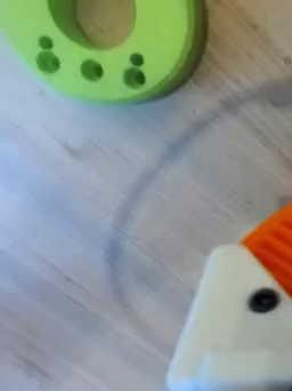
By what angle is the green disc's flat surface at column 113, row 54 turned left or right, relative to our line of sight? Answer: left by 25 degrees
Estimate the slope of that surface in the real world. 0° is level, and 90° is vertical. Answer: 0 degrees
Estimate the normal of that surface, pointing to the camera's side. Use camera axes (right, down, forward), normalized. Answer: (-0.37, 0.25, -0.90)
